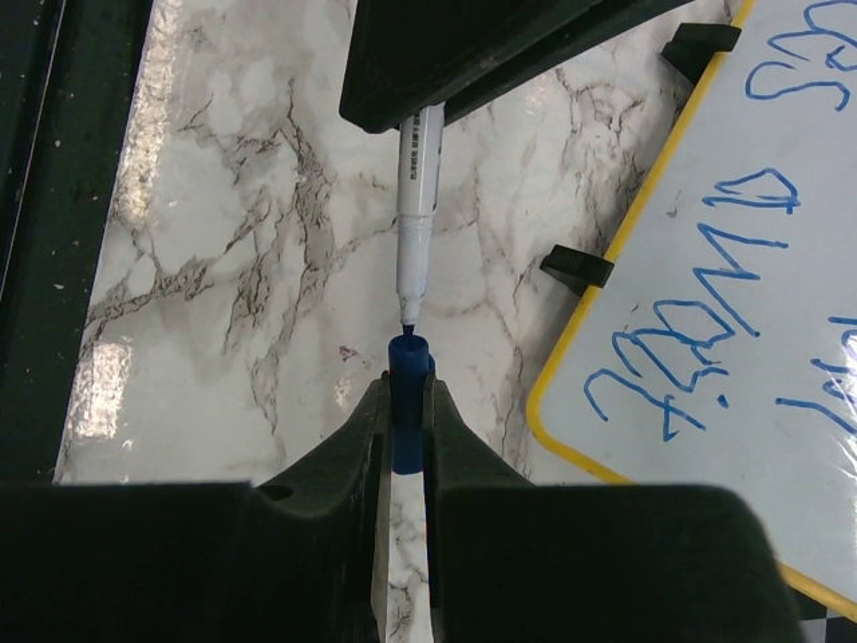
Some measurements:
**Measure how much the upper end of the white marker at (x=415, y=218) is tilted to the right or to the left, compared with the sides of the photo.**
right by 3 deg

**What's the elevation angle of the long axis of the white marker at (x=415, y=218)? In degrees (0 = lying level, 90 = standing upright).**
24 deg

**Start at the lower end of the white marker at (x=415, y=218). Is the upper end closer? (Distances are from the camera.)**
yep

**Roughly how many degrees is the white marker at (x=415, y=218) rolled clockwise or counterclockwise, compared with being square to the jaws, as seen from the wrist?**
CW by 5 deg

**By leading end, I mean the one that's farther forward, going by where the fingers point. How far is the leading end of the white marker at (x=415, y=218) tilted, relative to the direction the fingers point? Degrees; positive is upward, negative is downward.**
64

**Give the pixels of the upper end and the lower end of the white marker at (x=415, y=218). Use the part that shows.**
(x=422, y=103) and (x=409, y=326)

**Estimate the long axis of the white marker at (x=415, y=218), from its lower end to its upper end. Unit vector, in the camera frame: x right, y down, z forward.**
x=0.07, y=-0.91, z=-0.41

